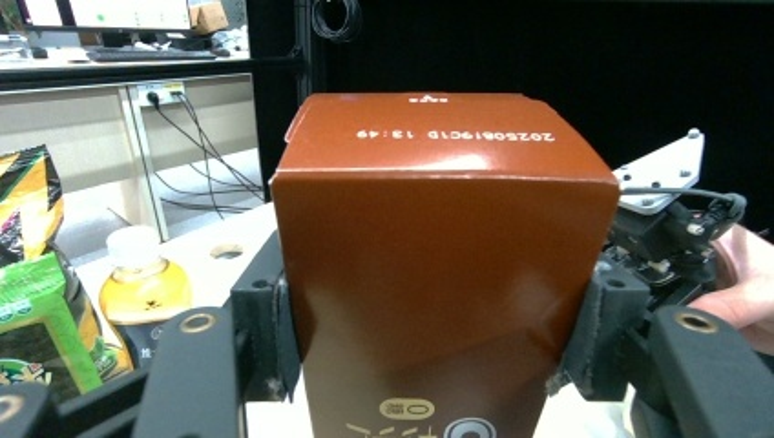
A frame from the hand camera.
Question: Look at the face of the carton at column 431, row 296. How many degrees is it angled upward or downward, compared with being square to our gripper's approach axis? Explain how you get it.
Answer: Normal (right, down, forward): x=0.01, y=0.49, z=-0.87
Fingers: x=0.00, y=-0.30, z=0.95
Result: 12 degrees downward.

